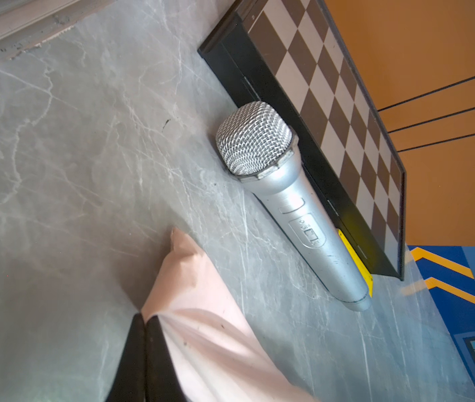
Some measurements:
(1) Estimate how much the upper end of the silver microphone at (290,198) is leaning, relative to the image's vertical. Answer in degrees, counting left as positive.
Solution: 32
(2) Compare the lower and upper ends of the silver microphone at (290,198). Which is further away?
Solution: The lower end
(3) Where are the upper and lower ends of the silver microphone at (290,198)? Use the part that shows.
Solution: (235,111) and (361,311)
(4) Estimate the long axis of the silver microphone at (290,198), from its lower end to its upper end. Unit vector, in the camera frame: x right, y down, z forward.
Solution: [-0.48, -0.63, -0.61]
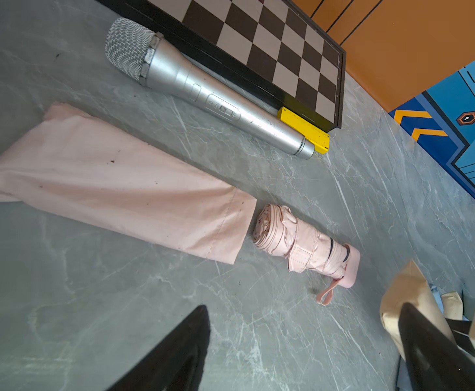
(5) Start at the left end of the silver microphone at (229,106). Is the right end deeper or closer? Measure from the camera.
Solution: Deeper
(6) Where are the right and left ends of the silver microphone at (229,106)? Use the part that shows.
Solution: (312,154) and (107,35)
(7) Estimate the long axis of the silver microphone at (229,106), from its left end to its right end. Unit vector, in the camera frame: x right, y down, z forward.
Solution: [0.89, 0.30, 0.34]
